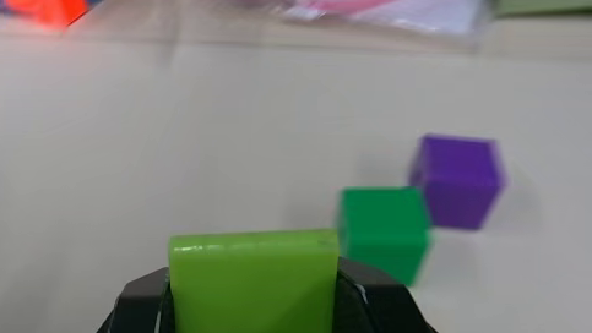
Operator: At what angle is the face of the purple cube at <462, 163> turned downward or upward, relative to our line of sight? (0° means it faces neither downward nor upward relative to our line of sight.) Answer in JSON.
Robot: {"direction": "up", "degrees": 50}
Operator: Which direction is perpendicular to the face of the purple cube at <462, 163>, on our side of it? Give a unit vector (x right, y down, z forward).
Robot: [0.07, -0.74, -0.66]
